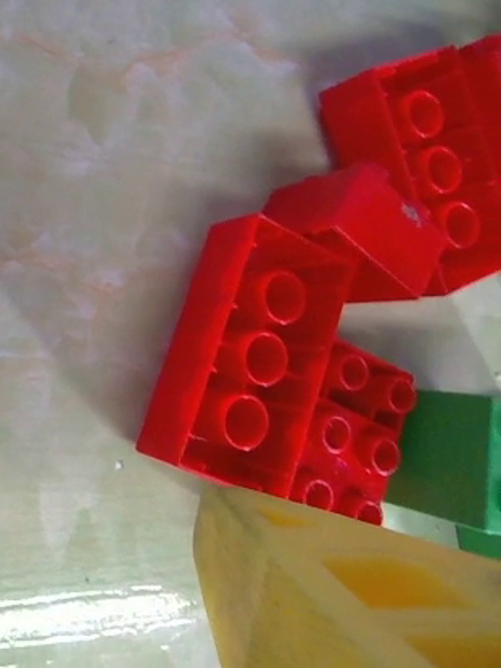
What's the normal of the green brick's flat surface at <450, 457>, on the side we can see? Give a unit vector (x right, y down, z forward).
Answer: x=-0.80, y=-0.20, z=-0.57
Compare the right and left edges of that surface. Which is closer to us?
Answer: The right edge
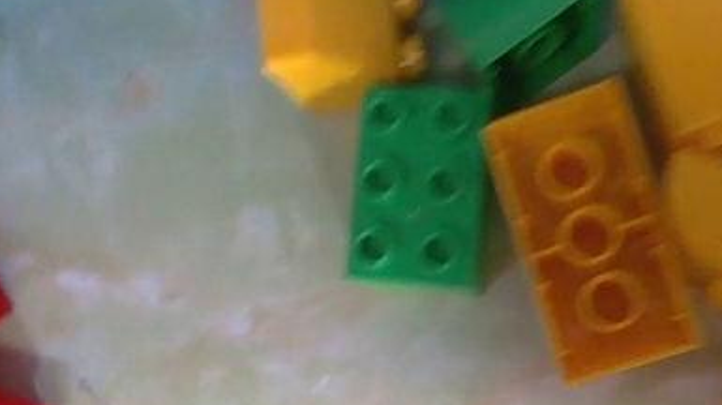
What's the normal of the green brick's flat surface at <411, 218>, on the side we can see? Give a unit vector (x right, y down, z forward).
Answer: x=-0.31, y=-0.24, z=-0.92
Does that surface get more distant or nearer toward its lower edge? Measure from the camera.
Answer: Nearer
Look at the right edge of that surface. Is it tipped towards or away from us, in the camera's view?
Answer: Towards us
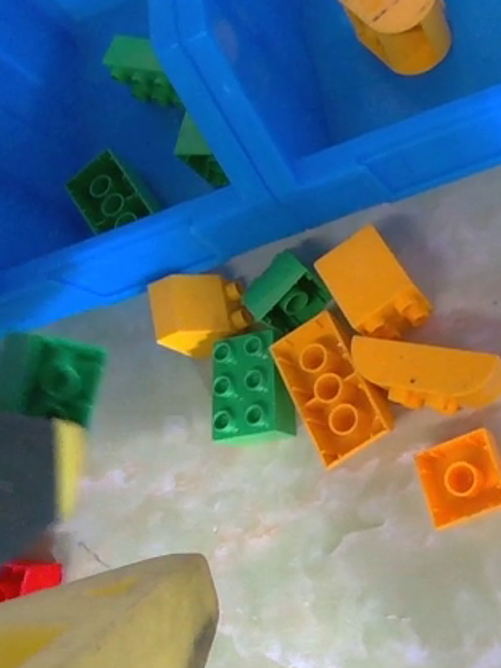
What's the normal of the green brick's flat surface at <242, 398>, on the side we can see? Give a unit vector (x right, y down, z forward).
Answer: x=-0.52, y=-0.28, z=-0.81
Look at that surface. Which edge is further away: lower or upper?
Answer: The upper edge
